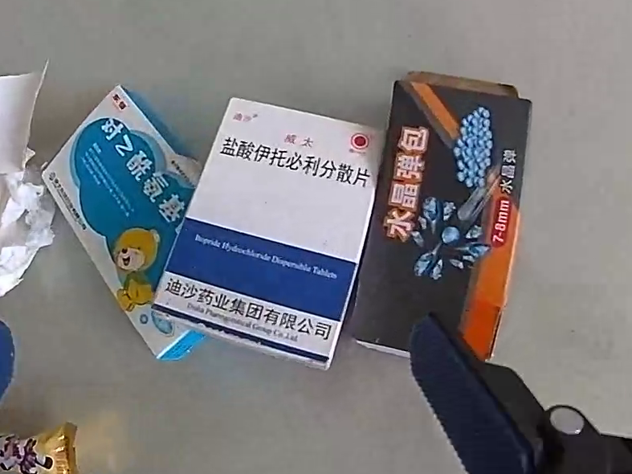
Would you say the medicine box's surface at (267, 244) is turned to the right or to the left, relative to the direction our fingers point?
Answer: to the left
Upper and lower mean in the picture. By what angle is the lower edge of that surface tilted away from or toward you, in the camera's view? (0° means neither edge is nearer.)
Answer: toward me by 14°
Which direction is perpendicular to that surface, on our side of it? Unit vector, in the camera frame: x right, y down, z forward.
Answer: (-0.01, -0.25, -0.97)
